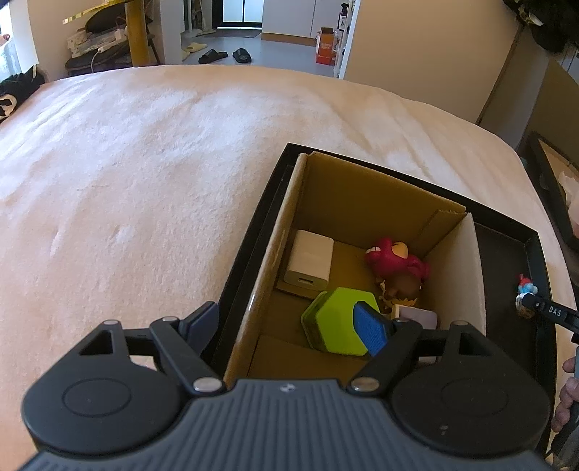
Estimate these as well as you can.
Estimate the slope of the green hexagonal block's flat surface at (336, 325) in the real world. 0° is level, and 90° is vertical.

22 degrees

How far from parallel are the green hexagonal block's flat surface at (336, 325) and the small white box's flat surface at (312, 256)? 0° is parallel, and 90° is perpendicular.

26 degrees

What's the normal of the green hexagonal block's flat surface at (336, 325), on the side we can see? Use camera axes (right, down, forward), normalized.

x=0.02, y=-0.25, z=-0.97

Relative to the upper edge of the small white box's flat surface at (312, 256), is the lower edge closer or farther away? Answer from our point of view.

closer

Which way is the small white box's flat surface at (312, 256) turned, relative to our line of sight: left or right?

right

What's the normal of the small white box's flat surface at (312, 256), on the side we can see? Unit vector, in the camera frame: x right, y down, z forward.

x=0.17, y=-0.62, z=-0.76

